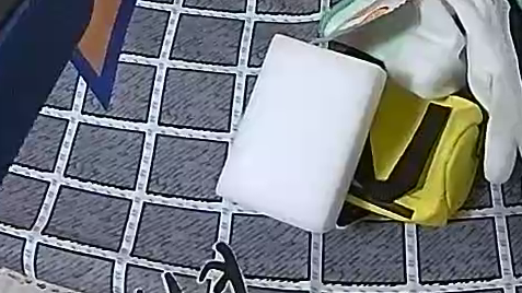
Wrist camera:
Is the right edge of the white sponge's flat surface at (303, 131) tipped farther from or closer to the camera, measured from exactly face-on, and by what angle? 11° closer
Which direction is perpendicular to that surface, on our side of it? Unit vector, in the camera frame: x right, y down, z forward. (-0.24, -0.06, -0.97)
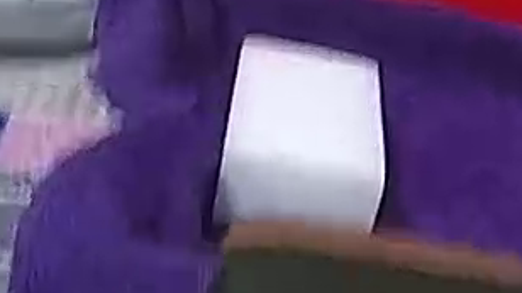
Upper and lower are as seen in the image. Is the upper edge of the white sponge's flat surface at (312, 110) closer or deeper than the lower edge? deeper
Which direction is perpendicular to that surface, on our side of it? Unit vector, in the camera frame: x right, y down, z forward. (0.16, -0.85, -0.51)
